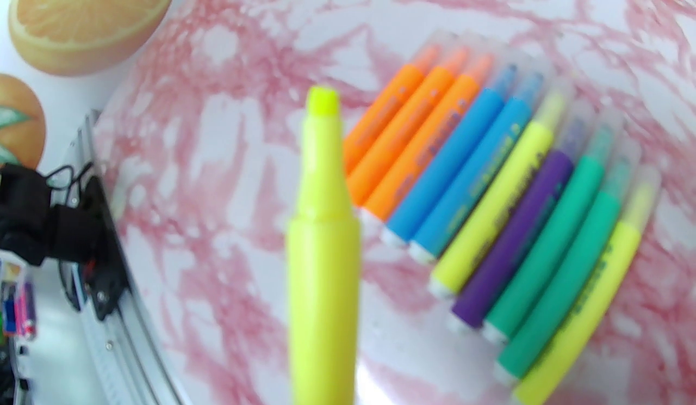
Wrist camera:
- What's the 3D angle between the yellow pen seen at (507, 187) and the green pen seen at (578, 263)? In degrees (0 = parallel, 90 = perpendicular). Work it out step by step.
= Ends: lower (435, 295); upper (567, 79)
Axis, upper to lower (right, down, forward): (-0.58, 0.82, -0.03)
Other ends: upper (633, 140); lower (499, 379)
Other axis, lower to upper: (0.58, -0.82, 0.03)
Result: 0°
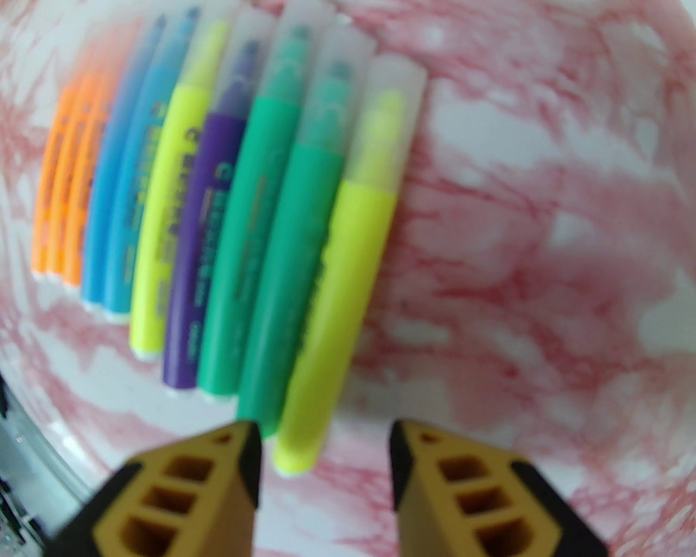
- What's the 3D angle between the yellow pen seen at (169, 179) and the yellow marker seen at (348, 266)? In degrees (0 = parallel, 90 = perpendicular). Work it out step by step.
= Ends: upper (223, 8); lower (145, 360)
Axis, lower to upper (right, down, forward): (0.26, -0.95, -0.20)
Other ends: upper (402, 56); lower (289, 475)
Other axis, lower to upper: (0.26, -0.95, -0.18)
Result: 1°
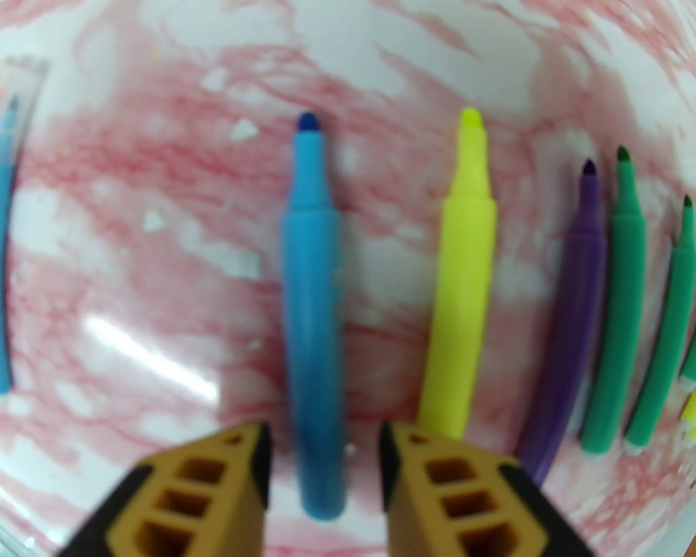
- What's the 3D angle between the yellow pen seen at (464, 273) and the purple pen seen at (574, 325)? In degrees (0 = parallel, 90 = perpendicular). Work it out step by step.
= Ends: lower (435, 436); upper (471, 108)
Axis, upper to lower (right, down, forward): (-0.10, 0.99, 0.07)
Other ends: upper (591, 159); lower (521, 482)
Other axis, lower to upper: (0.15, -0.98, -0.09)
Result: 3°
